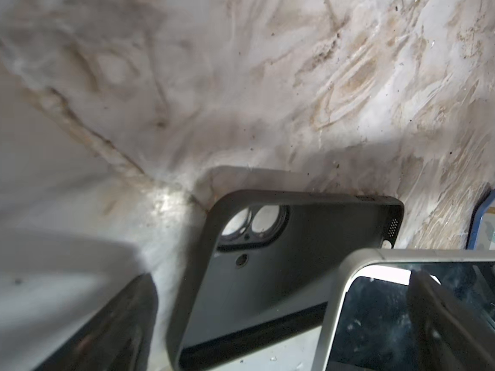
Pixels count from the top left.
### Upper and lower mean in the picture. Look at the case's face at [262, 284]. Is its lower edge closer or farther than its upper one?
farther

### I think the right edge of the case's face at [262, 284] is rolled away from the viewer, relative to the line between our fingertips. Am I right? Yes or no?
yes

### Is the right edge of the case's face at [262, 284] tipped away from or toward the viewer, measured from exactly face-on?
away

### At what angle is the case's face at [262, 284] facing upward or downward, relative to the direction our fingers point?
up by 6 degrees

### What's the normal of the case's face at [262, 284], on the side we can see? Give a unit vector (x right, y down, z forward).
(0.51, 0.42, -0.75)

